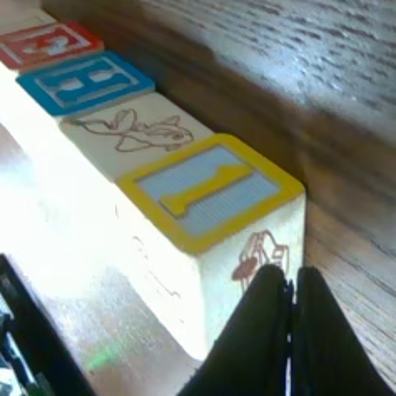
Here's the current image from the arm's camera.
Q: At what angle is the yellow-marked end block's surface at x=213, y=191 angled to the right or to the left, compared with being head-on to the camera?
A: to the left by 6°
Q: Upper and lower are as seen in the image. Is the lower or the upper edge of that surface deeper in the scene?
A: the upper edge
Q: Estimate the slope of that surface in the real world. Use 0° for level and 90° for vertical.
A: 88°
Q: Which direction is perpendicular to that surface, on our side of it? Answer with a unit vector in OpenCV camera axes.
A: (-0.08, -0.76, -0.65)
